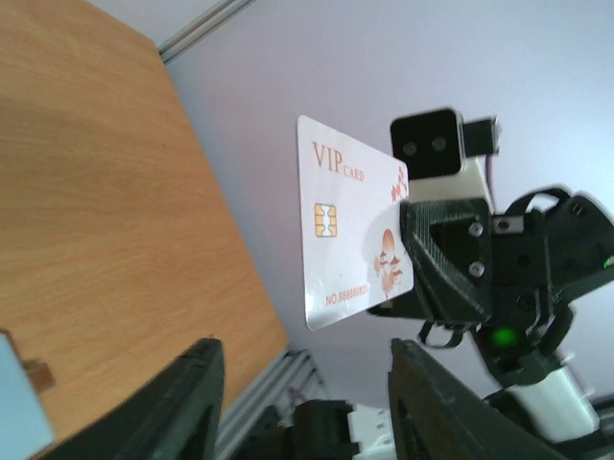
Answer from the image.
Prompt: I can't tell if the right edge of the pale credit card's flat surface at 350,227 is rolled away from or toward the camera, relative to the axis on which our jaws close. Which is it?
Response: Away.

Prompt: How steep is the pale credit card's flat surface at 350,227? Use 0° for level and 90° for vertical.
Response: 26°.

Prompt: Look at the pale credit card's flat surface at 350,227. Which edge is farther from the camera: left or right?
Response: Right.

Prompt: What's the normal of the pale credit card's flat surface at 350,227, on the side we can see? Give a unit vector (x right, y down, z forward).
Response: [0.84, -0.06, -0.54]

